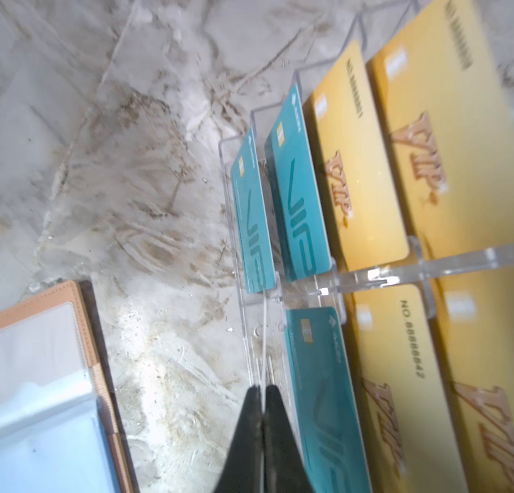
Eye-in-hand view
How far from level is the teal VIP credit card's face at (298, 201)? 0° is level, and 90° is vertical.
63 deg
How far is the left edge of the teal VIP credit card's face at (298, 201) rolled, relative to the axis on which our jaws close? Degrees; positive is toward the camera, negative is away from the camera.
-67
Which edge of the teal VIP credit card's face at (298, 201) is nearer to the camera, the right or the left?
right
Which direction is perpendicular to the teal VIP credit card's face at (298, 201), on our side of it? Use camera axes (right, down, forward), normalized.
(-0.93, 0.07, -0.37)
